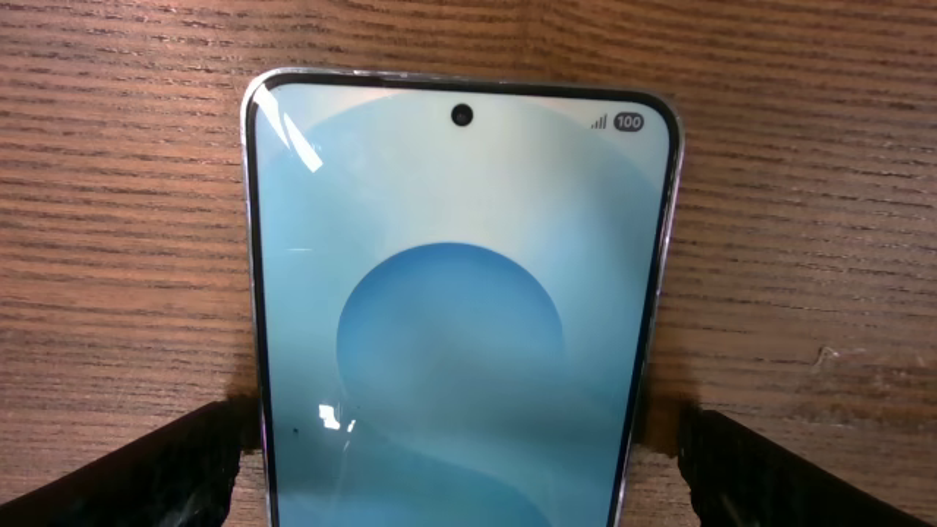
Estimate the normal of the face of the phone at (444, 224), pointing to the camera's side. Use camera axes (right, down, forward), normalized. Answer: x=0.05, y=0.21, z=-0.98
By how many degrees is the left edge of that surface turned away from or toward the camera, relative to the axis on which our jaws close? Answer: 3 degrees toward the camera
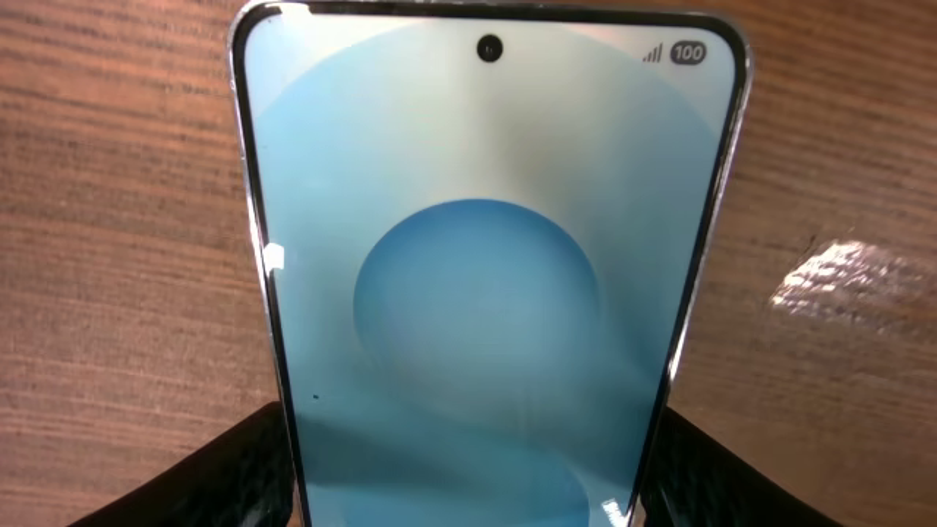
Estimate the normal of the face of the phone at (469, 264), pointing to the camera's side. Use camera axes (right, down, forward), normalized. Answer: x=0.02, y=0.36, z=-0.93
